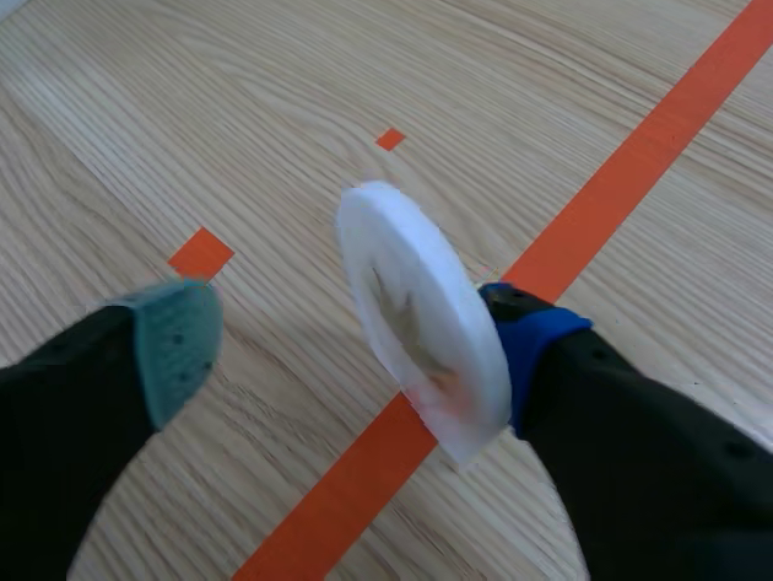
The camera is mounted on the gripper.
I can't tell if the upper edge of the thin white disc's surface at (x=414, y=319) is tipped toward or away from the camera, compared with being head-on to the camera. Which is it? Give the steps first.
Normal (right, down, forward): (-0.82, 0.48, -0.32)
Result: Toward the camera
